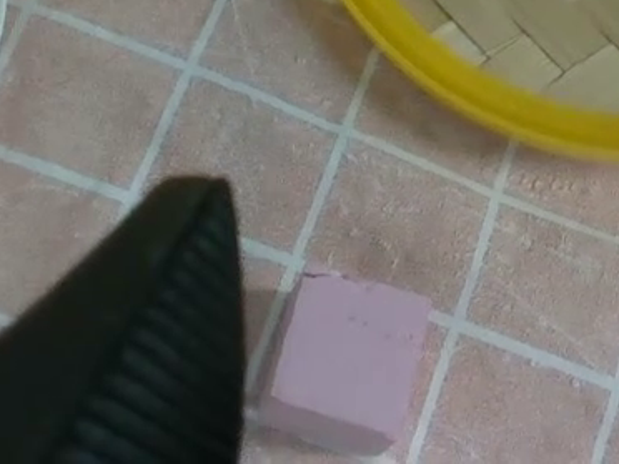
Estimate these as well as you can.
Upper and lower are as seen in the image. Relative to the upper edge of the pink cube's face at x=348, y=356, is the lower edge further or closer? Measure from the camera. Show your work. Normal (right, down, forward): [0.13, -0.27, -0.95]
Result: closer
